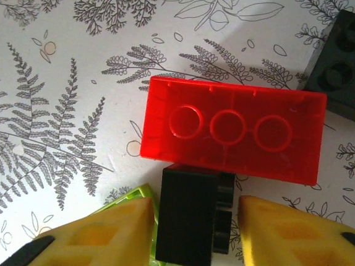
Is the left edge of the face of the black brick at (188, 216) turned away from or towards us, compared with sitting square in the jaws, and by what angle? Away by 10°.
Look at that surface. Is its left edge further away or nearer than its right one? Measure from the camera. Further away.
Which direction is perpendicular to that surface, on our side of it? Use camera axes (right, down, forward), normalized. x=-0.24, y=-0.02, z=-0.97
